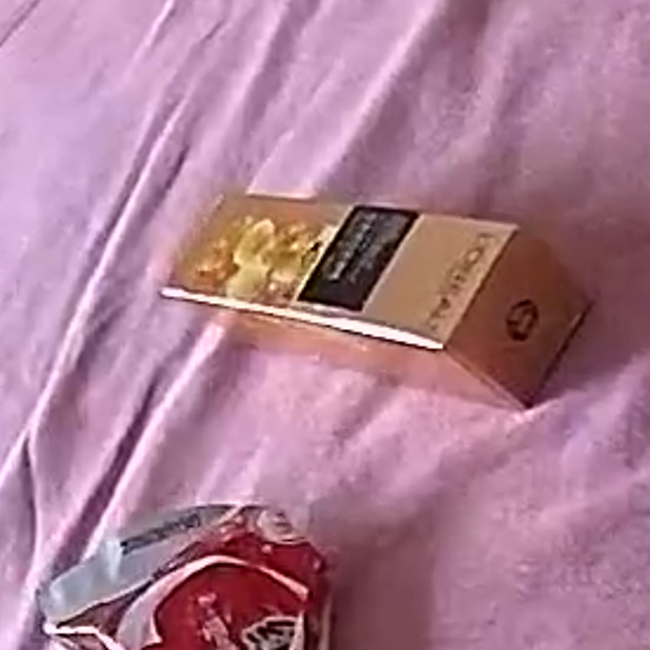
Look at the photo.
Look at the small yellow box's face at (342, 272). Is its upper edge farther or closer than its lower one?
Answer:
Farther.
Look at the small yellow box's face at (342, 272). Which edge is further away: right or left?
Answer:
Left.
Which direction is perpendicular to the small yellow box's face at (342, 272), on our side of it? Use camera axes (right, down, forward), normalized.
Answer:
(-0.64, -0.49, -0.59)
